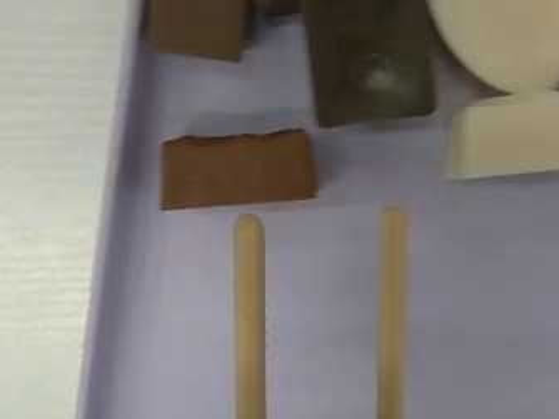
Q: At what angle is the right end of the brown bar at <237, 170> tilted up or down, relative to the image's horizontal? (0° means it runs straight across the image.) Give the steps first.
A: Ends: right <316, 167>; left <157, 174>
Result: 3 degrees up
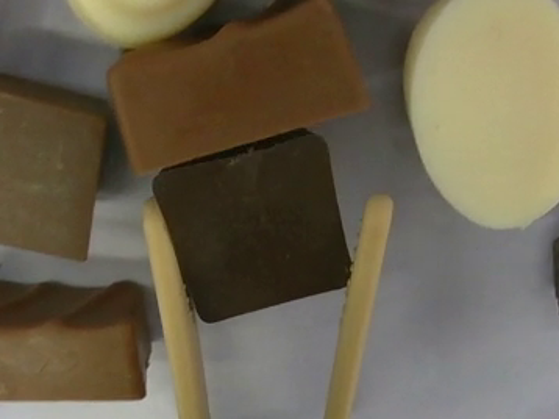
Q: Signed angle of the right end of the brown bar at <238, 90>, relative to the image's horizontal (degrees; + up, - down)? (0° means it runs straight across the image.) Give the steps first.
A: Ends: right <361, 61>; left <117, 119>
Result: 13
